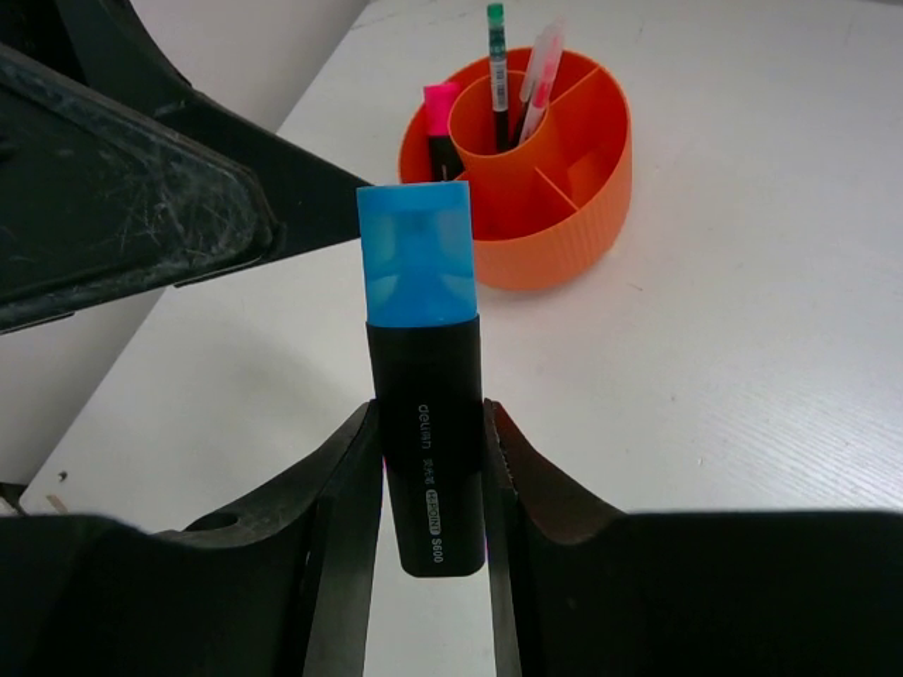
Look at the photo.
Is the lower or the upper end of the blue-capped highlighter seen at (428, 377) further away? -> Lower
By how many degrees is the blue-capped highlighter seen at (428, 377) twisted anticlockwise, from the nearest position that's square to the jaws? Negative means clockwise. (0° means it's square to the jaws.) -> 2
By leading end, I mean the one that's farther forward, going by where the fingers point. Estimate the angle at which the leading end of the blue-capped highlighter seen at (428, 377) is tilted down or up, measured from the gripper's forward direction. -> 57 degrees up
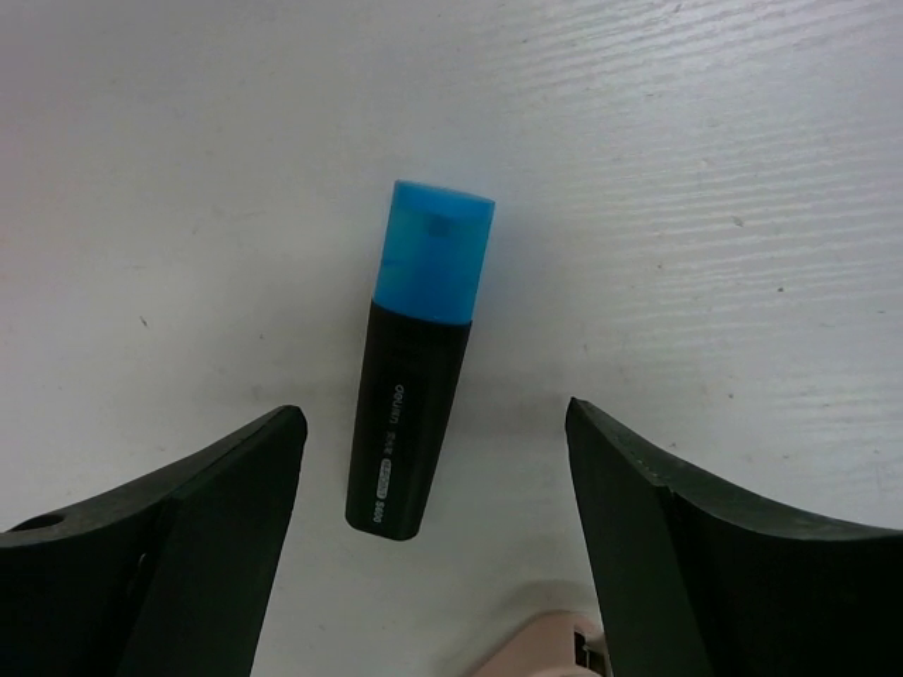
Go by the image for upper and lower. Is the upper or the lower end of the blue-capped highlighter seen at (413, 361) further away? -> Lower
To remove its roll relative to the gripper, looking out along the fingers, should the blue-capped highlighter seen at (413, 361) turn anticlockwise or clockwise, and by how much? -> Turn it 13 degrees anticlockwise
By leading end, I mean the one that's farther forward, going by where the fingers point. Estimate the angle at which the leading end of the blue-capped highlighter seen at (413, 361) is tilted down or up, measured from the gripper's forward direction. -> 61 degrees up
